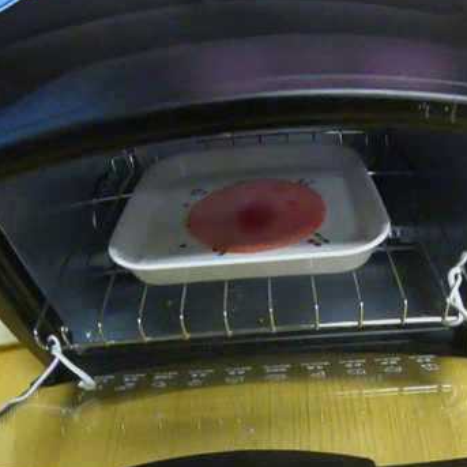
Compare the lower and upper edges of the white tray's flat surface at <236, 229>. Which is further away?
Upper.
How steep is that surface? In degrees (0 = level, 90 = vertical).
3°.
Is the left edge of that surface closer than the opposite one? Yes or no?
No.
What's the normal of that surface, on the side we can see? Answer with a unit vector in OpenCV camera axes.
[-0.13, -0.77, -0.63]
